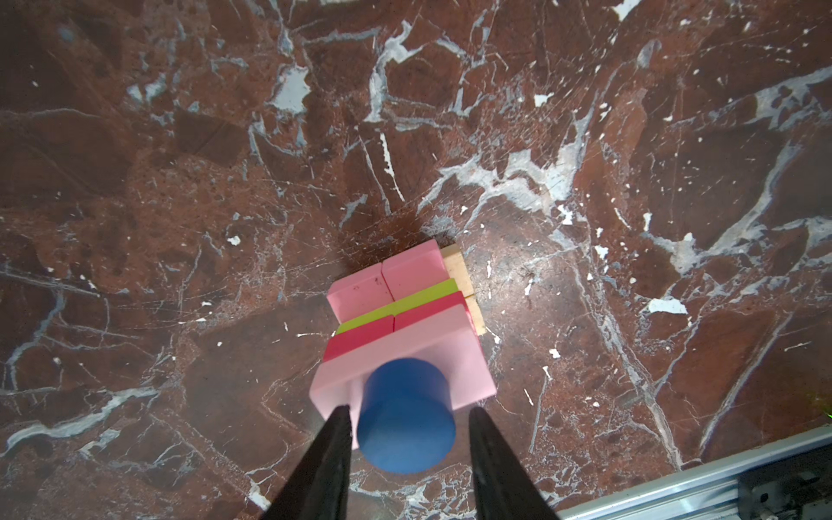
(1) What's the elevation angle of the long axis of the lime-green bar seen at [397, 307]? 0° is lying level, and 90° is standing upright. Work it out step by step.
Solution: Ends: right [456, 284]; left [336, 330]
Axis, left to right (right, down, forward): [0.92, -0.35, -0.19]
Up: [0.05, 0.34, -0.94]
Result: 6°.
